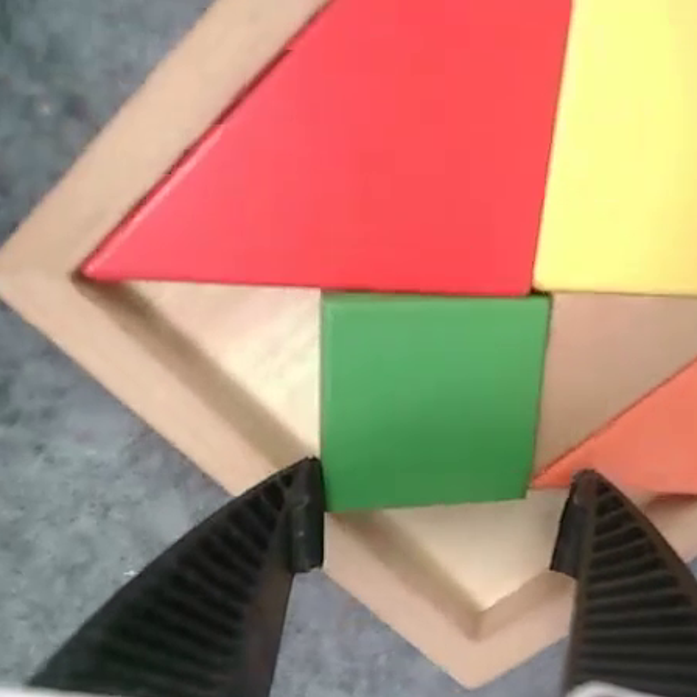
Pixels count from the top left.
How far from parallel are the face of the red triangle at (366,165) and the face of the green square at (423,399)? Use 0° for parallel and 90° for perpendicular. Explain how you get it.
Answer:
Normal (right, down, forward): (-0.03, 0.38, -0.93)
Other normal: (0.01, 0.39, -0.92)
Result: 3°
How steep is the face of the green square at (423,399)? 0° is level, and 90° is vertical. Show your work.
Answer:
Normal (right, down, forward): (0.01, 0.39, -0.92)
Up: (-0.04, 0.37, -0.93)
Result: 4°
